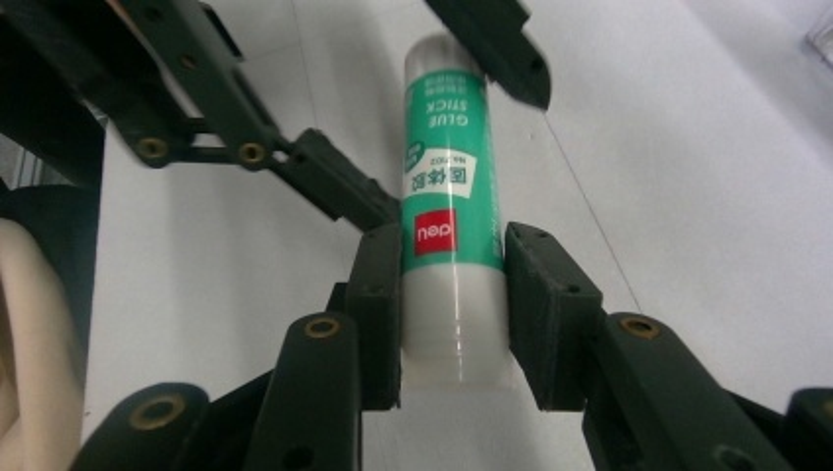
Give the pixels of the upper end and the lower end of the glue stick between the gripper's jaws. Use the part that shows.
[446, 35] and [460, 386]
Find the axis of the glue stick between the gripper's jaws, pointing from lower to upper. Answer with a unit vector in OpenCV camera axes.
[-0.01, -0.95, 0.32]
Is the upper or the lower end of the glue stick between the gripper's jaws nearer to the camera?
lower
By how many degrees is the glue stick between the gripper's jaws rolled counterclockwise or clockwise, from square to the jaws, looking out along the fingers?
1° counterclockwise
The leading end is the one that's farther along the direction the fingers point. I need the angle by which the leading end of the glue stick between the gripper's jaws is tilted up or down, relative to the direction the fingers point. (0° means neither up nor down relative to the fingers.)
53° up
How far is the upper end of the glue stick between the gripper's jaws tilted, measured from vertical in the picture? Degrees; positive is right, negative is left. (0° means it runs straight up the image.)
-2
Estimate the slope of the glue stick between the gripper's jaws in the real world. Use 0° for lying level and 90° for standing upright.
4°
